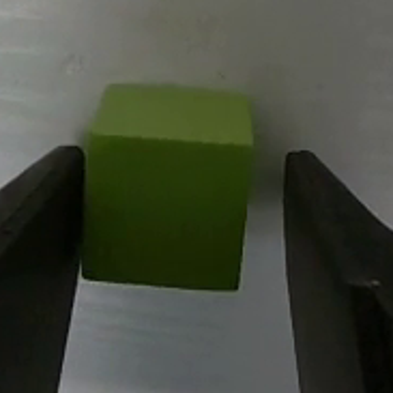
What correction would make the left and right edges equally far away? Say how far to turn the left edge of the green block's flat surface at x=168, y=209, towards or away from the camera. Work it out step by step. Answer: Normal (right, down, forward): [-0.05, 0.45, -0.89]
Result: turn it 5° towards the camera
